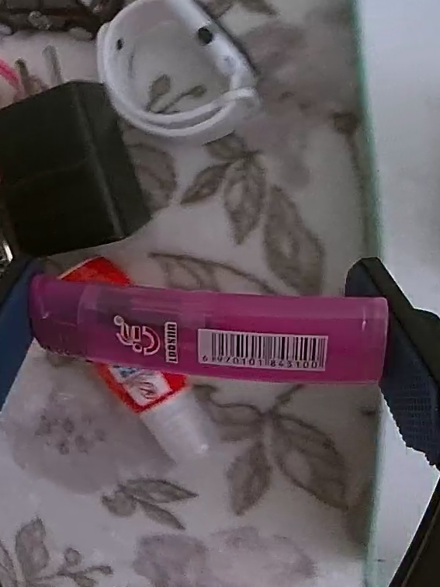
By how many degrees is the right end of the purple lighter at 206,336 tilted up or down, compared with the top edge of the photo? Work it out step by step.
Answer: Ends: right 386,348; left 27,304
Result: Down by 7°
